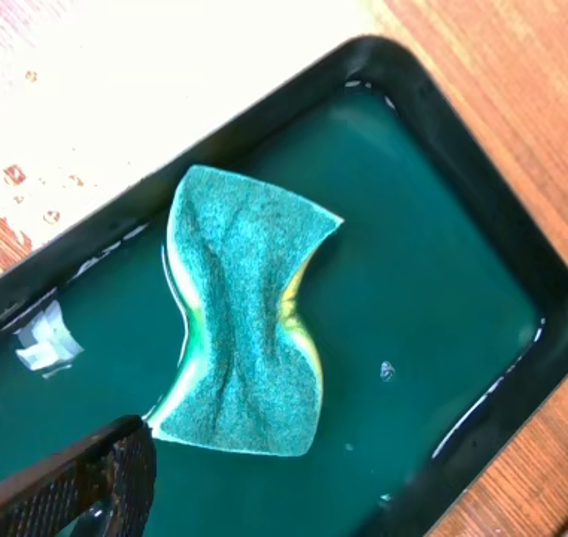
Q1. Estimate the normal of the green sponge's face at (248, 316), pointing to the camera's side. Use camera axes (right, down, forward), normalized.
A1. (0.09, -0.05, -0.99)

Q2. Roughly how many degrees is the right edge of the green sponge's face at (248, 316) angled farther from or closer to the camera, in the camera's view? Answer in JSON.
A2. {"direction": "farther", "degrees": 1}

